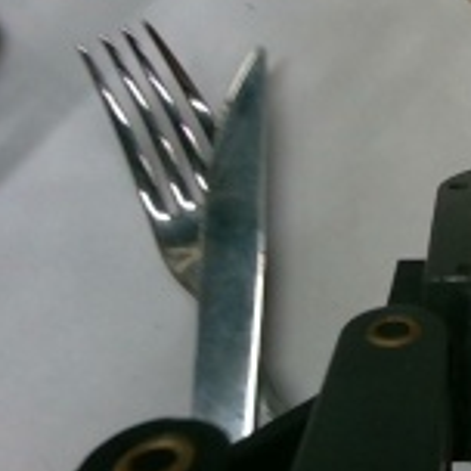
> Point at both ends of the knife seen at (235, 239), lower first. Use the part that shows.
(222, 439) and (248, 49)
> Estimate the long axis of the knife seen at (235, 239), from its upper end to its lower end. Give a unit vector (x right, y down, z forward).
(-0.05, 0.98, -0.21)
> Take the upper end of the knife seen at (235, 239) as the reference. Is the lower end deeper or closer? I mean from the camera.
closer
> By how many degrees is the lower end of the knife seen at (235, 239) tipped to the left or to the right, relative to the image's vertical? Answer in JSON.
{"direction": "left", "degrees": 4}
